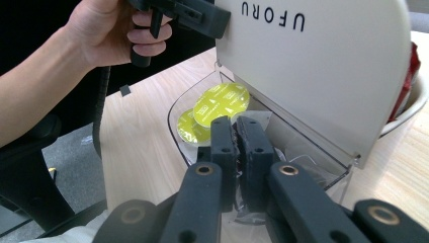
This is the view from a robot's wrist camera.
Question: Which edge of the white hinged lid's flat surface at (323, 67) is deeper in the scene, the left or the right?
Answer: left

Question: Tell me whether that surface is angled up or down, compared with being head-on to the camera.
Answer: down

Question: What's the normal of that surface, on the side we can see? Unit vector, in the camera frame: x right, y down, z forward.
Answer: (-0.89, 0.33, -0.32)

